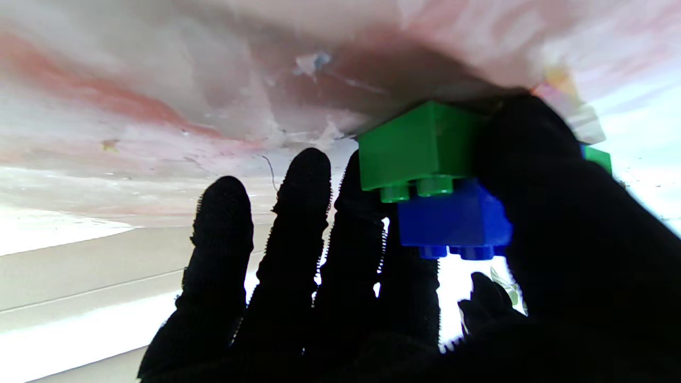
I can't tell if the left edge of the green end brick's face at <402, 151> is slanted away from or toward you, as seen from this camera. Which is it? Away
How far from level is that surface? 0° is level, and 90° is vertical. 85 deg
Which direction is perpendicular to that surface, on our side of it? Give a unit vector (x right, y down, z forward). x=-0.82, y=0.02, z=-0.58
